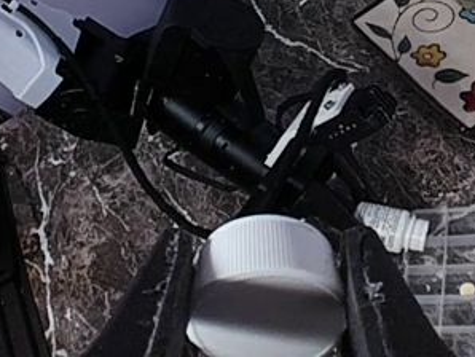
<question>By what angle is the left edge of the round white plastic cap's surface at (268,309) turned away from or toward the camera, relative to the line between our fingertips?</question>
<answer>2 degrees toward</answer>
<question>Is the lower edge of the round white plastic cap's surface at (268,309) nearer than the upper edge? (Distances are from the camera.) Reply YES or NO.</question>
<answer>NO</answer>
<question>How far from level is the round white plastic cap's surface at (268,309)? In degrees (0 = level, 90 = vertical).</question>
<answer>71 degrees</answer>
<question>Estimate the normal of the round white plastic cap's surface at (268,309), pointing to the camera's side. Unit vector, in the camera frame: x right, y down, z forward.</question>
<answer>[-0.02, 0.60, -0.80]</answer>
